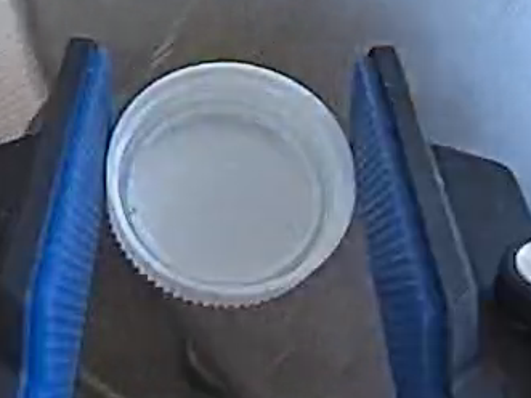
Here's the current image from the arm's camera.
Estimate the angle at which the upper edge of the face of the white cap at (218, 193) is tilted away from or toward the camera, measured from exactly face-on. away from the camera by 11 degrees
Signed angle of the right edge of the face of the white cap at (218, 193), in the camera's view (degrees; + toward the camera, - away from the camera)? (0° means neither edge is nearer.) -13
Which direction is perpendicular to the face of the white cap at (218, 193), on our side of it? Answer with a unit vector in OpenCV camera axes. x=0.27, y=-0.18, z=-0.95
